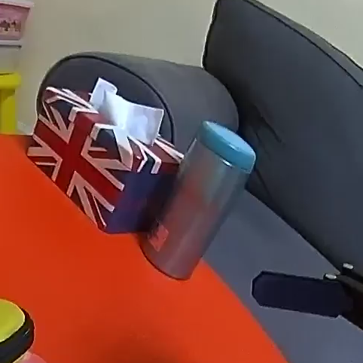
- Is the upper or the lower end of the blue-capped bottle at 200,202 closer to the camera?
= the upper end
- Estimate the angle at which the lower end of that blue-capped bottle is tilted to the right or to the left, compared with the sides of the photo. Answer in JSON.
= {"direction": "left", "degrees": 27}
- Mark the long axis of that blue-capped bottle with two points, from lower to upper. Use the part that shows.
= 162,271 and 233,132
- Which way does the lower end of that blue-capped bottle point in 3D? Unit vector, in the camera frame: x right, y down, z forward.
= (-0.45, 0.84, 0.29)
